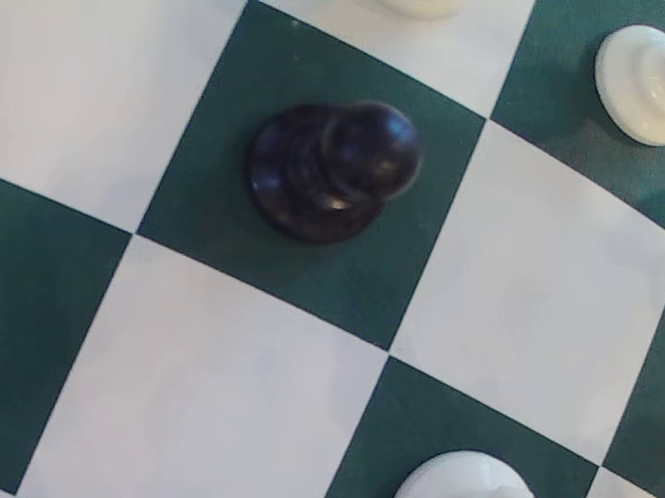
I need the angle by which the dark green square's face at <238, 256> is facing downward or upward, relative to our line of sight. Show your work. Normal (right, down, forward): x=0.24, y=-0.05, z=-0.97
Result: 3° up.
